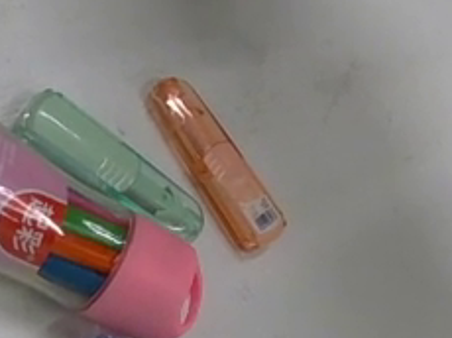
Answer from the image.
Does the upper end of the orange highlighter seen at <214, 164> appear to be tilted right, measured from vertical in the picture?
no

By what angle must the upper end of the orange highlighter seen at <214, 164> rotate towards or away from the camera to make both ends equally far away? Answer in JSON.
{"turn": "towards", "degrees": 6}

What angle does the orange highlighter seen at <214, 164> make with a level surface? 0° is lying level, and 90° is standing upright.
2 deg

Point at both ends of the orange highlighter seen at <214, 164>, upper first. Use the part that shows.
<160, 80> and <265, 246>

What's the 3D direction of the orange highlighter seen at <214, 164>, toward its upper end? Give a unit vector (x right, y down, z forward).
[-0.53, -0.84, 0.09]

